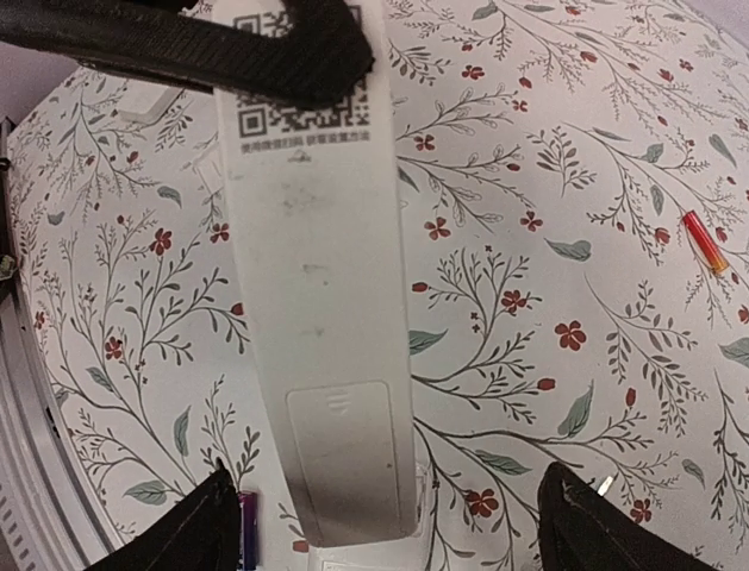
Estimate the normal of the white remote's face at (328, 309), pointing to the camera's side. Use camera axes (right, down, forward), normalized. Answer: (0.10, 0.31, -0.95)
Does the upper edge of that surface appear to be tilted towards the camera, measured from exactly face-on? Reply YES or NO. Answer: YES
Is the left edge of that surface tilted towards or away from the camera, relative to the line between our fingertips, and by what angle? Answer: 7° towards the camera
